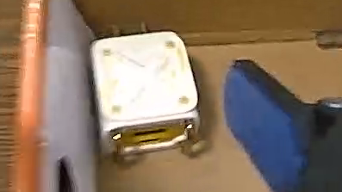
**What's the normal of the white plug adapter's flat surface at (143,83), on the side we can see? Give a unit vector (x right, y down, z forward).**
[0.10, -0.40, -0.91]

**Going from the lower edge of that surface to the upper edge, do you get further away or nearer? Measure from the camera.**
Further away

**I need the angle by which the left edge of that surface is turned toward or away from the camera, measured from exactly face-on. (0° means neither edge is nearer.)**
Toward by 4°

